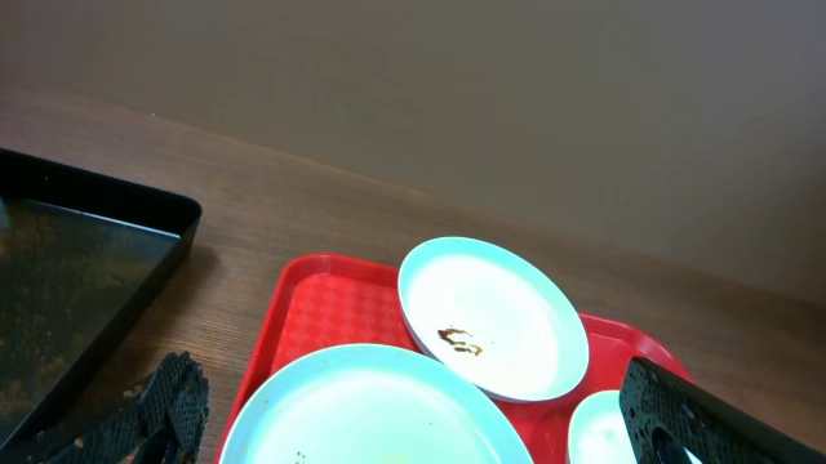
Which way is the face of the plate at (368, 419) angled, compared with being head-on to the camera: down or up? up
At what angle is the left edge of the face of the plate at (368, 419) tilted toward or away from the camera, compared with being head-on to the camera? 18° toward
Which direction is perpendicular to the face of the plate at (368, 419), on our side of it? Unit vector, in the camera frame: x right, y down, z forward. [0.32, -0.81, -0.49]
